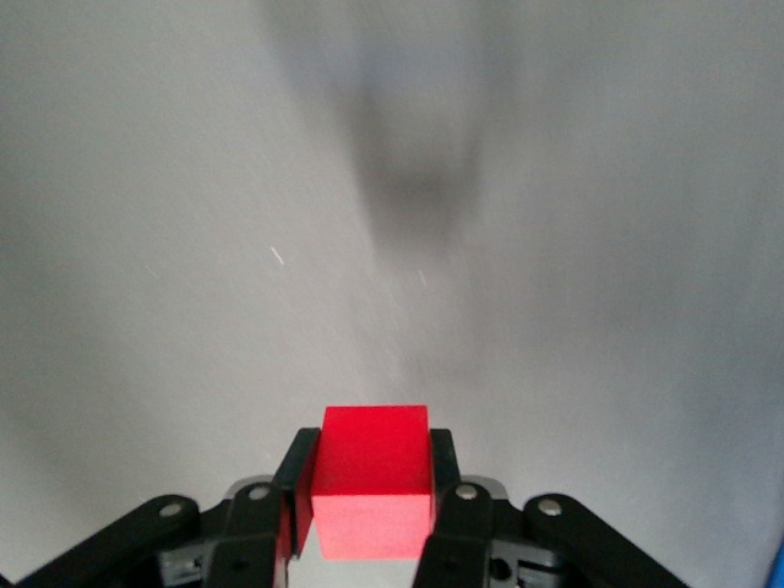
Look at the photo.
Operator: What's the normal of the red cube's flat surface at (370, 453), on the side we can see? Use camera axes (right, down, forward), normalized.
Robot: x=-0.01, y=-0.85, z=-0.53
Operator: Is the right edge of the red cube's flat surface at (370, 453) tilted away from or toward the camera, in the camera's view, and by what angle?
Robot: toward by 3°
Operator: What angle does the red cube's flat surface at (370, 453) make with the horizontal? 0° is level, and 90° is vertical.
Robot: 89°
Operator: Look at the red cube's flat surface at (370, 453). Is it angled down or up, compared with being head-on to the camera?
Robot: up
